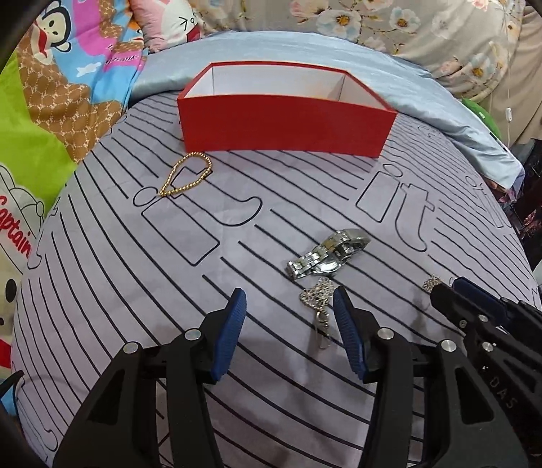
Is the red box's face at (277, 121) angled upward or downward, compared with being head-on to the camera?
Downward
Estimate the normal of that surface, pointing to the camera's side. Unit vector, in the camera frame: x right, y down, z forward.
(0.06, 0.84, -0.54)
